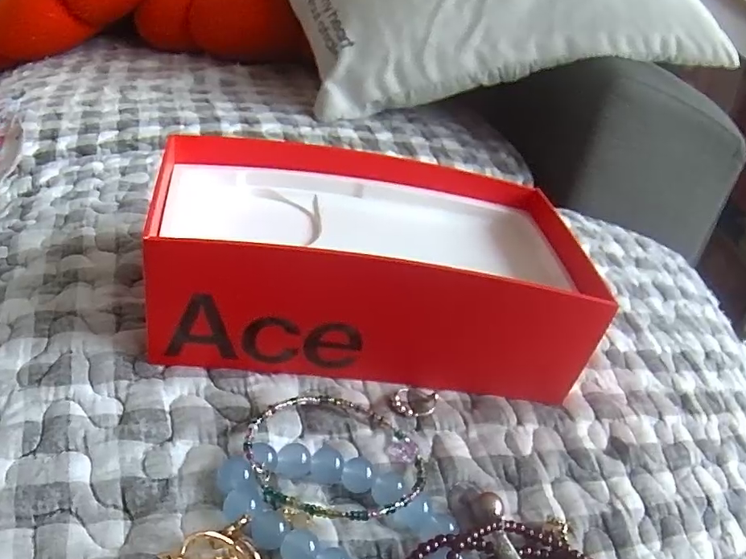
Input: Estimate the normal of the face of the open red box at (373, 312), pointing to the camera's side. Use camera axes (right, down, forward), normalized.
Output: x=0.14, y=0.59, z=-0.80
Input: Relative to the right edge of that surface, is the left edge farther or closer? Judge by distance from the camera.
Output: Closer.
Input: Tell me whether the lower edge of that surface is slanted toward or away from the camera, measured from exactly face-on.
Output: Away from the camera.
